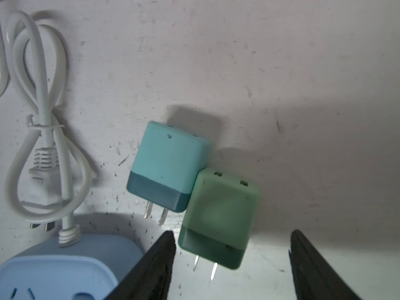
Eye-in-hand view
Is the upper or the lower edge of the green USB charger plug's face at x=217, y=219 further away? the lower edge
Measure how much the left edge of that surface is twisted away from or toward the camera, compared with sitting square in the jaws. away from the camera by 1 deg
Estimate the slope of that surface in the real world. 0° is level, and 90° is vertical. 6 deg
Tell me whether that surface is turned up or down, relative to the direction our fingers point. up
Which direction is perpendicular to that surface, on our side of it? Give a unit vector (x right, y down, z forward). (-0.18, 0.07, -0.98)
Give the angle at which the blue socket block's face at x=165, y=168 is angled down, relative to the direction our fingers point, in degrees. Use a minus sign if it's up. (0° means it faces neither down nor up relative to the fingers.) -29
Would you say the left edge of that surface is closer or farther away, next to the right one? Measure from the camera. farther away
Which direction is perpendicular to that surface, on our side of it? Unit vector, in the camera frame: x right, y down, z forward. (-0.28, 0.02, -0.96)
